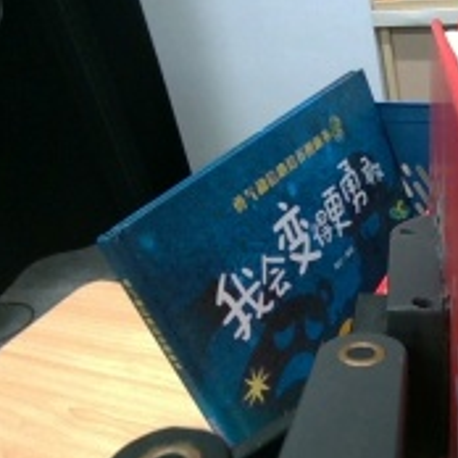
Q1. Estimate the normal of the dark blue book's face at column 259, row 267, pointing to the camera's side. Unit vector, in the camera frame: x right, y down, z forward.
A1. x=0.68, y=-0.07, z=-0.73

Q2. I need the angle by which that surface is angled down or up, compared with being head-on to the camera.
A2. up by 3 deg

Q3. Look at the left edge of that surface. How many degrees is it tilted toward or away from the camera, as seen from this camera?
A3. toward by 46 deg

